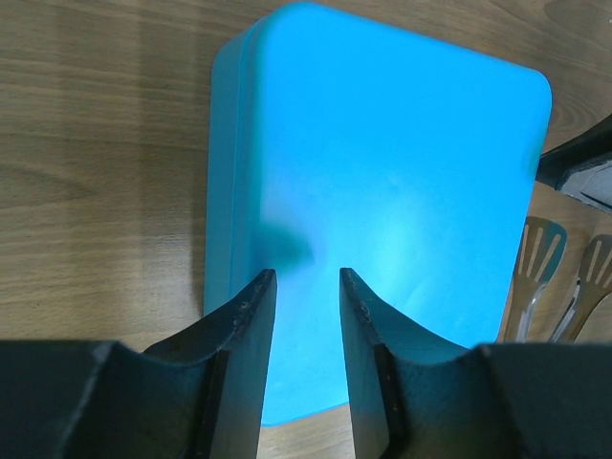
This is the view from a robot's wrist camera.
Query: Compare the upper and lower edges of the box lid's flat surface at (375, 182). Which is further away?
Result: Lower
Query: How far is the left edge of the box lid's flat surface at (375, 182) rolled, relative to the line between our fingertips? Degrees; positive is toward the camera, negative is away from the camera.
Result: 28
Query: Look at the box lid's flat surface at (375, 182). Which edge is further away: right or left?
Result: Right
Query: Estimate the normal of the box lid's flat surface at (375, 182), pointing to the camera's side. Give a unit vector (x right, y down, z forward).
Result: (0.47, 0.23, -0.86)
